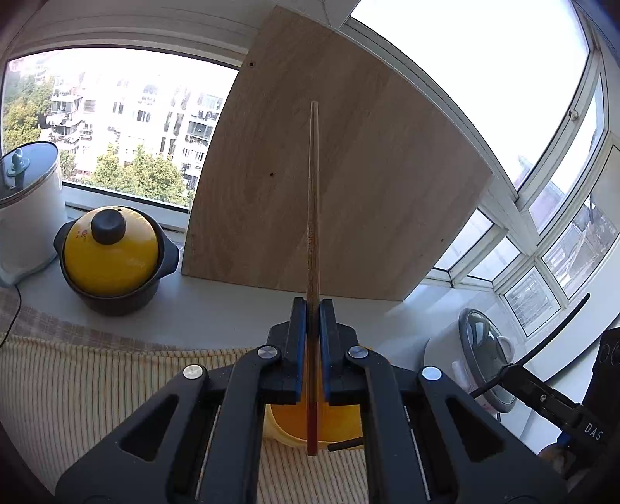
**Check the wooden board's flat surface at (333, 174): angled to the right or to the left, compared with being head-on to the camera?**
to the right

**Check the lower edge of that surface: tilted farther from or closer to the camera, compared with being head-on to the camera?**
farther from the camera

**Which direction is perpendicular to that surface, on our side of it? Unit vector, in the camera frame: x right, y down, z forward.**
x=0.29, y=0.66, z=-0.70

